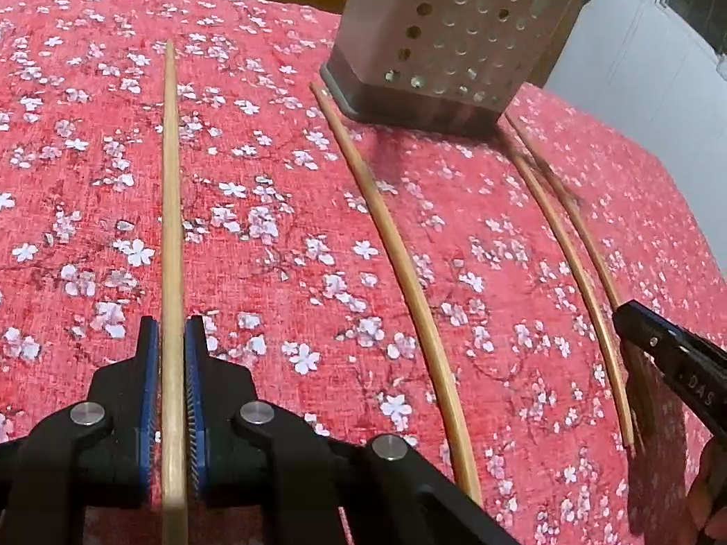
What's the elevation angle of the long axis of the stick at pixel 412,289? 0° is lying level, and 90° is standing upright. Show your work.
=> Ends: lower 473,507; upper 312,83
Axis, upper to lower (right, down, forward): [0.32, 0.84, -0.43]
Up: [0.44, -0.54, -0.72]
Result: 0°
